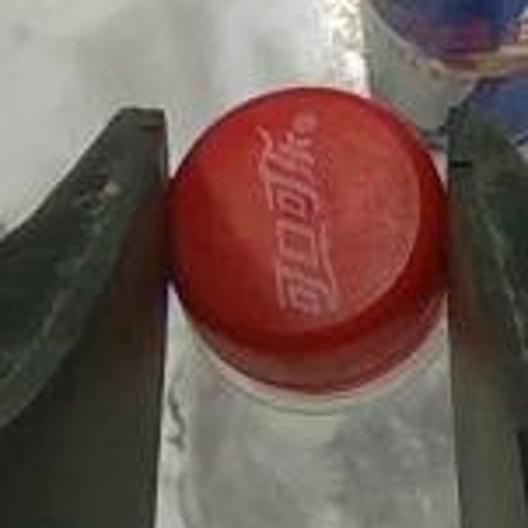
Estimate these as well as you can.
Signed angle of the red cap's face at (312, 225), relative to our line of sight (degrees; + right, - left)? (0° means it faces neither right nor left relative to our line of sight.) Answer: -6
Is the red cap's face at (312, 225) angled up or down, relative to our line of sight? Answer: Up.
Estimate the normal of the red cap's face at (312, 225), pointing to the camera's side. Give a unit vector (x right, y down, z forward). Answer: x=-0.13, y=-0.31, z=-0.94
